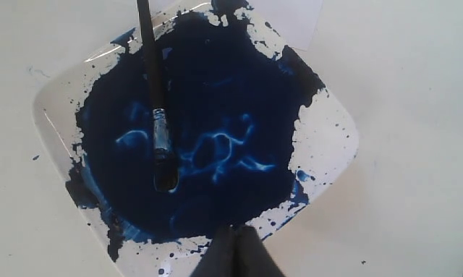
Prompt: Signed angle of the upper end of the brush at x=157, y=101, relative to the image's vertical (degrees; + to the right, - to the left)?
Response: -8

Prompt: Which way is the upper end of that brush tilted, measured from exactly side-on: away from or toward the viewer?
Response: Away from the viewer.

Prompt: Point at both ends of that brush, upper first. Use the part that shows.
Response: x=143, y=0 and x=169, y=191

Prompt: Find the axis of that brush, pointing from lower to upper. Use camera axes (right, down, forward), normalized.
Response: [-0.18, -0.93, 0.32]

